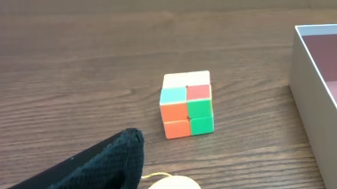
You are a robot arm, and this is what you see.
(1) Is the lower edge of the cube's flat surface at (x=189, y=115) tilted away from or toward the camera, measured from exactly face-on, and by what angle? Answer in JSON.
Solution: {"direction": "away", "degrees": 46}
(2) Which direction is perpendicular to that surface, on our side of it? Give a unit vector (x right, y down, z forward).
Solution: x=-0.06, y=0.67, z=-0.74
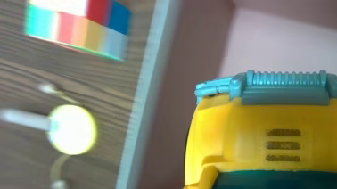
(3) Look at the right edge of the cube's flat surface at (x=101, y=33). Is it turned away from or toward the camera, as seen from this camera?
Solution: Away
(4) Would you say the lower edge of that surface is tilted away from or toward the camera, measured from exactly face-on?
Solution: Away
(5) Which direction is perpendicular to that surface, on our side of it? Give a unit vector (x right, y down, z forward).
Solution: x=0.81, y=0.22, z=-0.55
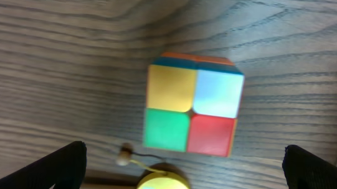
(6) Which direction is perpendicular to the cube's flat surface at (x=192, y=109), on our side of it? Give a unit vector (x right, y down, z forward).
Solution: x=-0.15, y=0.29, z=-0.94
